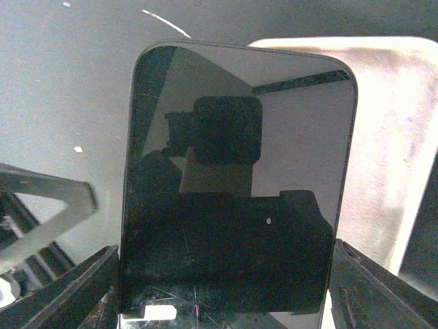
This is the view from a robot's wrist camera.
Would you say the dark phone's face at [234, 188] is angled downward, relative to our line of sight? Yep.
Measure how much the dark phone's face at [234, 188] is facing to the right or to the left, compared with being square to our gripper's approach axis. 5° right.
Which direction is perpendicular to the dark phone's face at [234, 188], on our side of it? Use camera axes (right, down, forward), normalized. (0.07, 0.09, -0.99)
